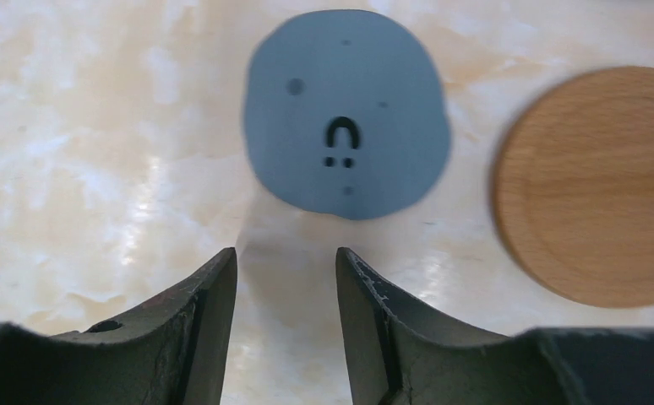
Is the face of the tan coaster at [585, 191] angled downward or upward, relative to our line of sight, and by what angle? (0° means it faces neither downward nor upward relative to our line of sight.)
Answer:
1° downward.
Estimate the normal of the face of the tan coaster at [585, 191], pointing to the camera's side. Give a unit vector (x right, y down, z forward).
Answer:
[0.00, 0.03, -1.00]
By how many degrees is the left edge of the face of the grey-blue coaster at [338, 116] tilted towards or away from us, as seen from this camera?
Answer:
0°.
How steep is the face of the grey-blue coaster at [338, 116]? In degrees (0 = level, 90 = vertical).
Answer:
1°.
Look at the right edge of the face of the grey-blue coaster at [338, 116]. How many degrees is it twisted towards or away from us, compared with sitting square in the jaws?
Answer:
7° towards us.
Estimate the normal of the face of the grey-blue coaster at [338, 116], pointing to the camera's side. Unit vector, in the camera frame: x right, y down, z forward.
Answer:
[-0.04, 0.04, -1.00]
